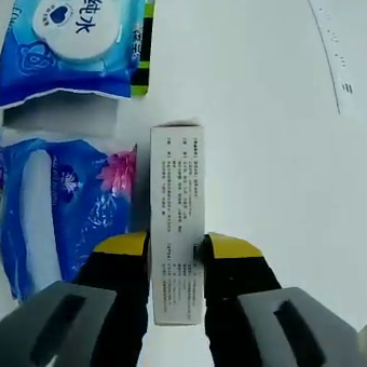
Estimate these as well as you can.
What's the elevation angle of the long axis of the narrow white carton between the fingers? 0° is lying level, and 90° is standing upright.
6 degrees.
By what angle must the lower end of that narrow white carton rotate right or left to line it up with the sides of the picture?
0 degrees.
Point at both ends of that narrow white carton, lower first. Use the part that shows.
[177, 324] and [178, 125]
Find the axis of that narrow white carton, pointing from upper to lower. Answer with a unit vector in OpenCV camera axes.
x=0.00, y=1.00, z=-0.05
